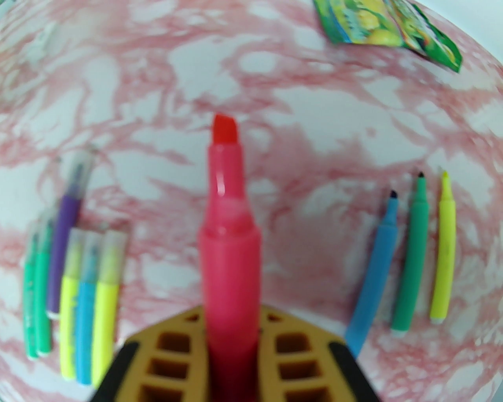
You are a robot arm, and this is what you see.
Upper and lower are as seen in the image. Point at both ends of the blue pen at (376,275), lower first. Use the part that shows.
(347,356) and (394,190)
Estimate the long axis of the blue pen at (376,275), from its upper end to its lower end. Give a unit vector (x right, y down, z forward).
(-0.29, 0.94, -0.18)
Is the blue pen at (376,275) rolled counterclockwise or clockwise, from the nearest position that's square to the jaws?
CW.
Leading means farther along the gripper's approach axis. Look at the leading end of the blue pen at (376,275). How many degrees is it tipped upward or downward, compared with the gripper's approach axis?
51° up.
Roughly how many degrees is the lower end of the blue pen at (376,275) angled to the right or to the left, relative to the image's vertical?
16° left.
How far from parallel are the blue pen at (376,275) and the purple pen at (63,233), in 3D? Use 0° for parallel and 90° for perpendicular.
8°.
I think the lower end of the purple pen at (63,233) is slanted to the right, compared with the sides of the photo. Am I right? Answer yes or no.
No.
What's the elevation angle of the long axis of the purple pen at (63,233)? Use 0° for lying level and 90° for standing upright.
5°.
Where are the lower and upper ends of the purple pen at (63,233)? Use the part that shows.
(50,318) and (89,148)
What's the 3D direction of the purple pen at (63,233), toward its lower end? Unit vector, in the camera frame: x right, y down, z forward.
(-0.18, 0.95, -0.26)
